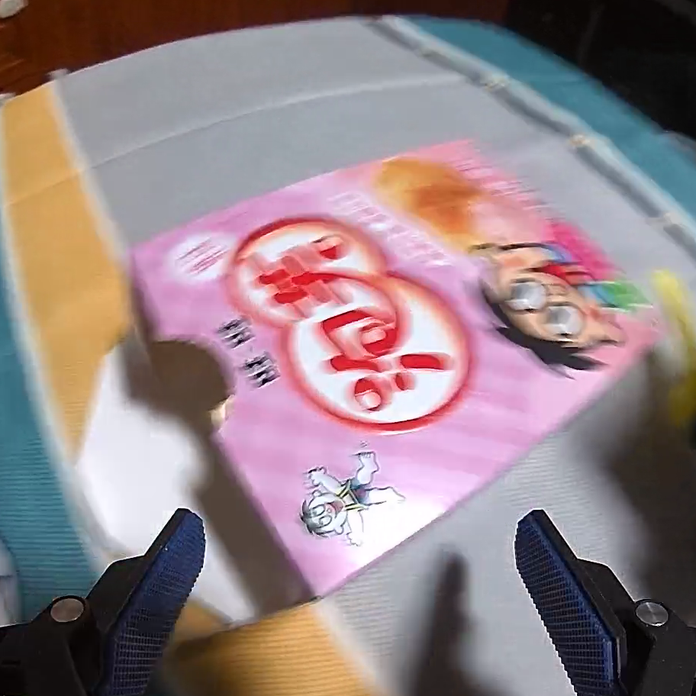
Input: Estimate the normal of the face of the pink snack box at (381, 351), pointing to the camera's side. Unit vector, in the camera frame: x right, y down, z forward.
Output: x=0.13, y=-0.56, z=-0.82
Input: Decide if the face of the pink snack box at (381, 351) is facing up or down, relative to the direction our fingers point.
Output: Up
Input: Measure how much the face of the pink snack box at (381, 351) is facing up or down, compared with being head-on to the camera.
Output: 34° up
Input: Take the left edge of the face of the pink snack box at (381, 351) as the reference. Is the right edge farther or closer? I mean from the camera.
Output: Farther
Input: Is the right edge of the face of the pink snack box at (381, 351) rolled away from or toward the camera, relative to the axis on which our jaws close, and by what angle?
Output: 8° away
